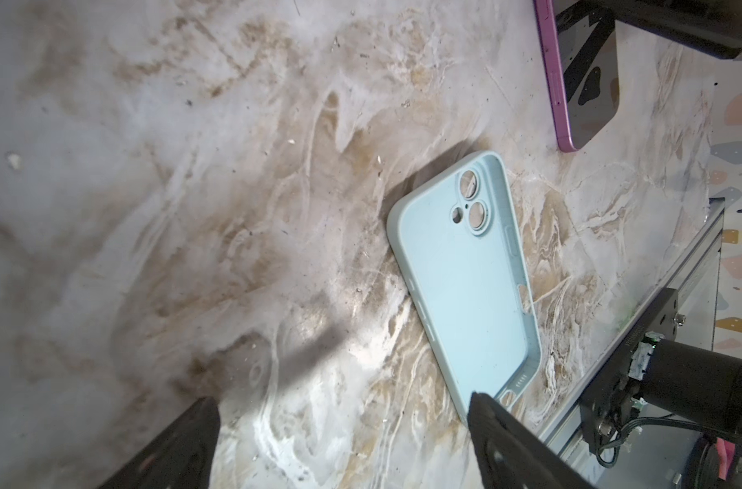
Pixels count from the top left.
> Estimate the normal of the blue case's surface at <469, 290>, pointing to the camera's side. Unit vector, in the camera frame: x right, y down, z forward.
(0.56, 0.09, -0.82)
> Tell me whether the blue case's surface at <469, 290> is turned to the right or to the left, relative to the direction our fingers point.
To the right.
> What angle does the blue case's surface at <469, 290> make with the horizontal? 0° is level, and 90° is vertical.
2 degrees.
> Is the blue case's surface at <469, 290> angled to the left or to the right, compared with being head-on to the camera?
To the right.
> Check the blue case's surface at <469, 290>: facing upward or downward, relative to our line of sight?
Downward.
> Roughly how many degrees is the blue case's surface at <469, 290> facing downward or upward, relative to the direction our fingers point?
19 degrees upward.
